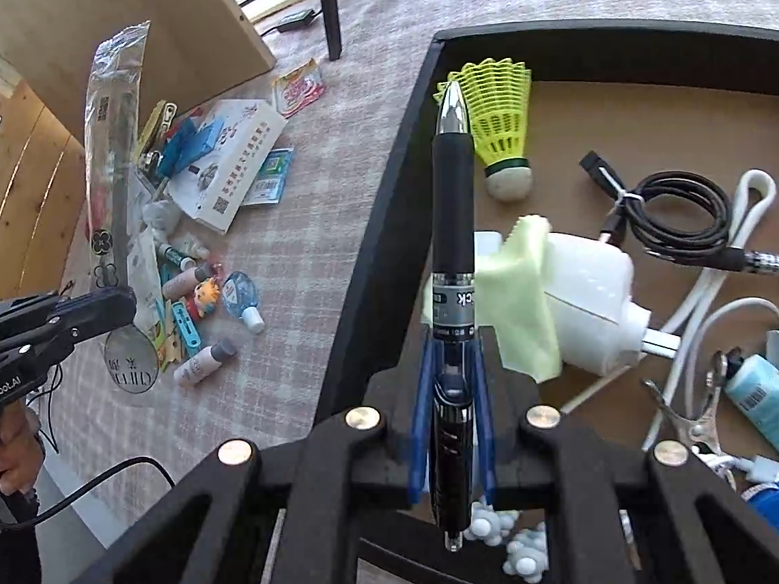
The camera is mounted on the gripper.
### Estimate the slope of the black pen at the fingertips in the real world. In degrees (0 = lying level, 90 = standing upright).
20°

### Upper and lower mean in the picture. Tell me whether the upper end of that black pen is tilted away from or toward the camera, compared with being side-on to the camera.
Toward the camera

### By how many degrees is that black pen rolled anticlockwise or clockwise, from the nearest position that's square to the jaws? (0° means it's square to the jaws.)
0°

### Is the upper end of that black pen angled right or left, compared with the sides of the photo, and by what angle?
0°

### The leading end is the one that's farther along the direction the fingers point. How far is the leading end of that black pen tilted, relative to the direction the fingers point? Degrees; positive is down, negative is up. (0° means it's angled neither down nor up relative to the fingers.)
-72

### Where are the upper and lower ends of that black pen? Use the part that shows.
[454, 81] and [451, 550]

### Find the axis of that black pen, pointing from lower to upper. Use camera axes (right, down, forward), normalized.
[0.00, -0.99, -0.11]

